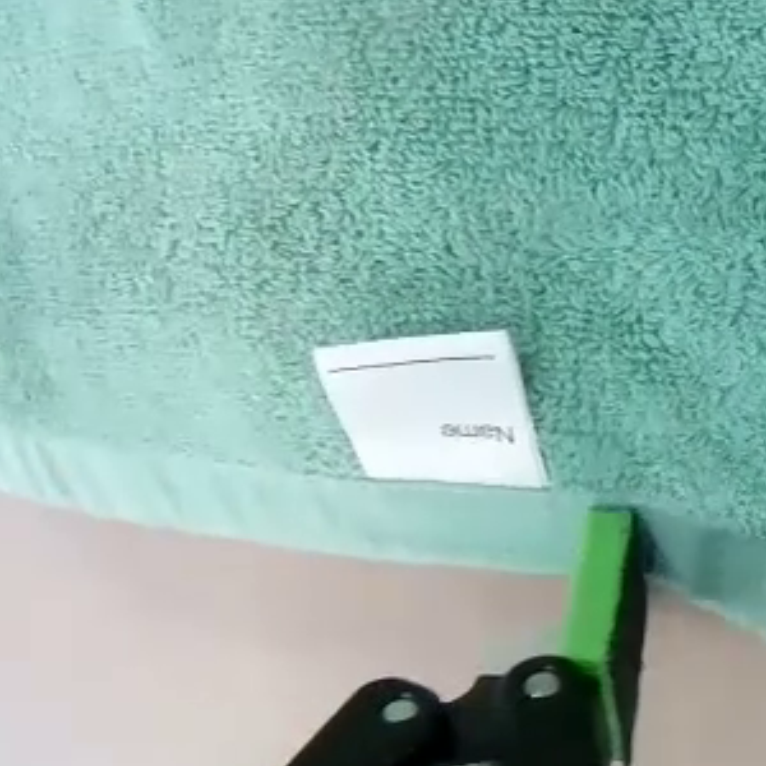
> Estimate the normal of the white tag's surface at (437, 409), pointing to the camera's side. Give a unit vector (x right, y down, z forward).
[-0.39, 0.39, -0.83]
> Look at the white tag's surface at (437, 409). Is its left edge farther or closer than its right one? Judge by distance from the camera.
farther
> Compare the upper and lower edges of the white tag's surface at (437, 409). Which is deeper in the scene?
lower
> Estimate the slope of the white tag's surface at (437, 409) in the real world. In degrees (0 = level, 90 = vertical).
1 degree
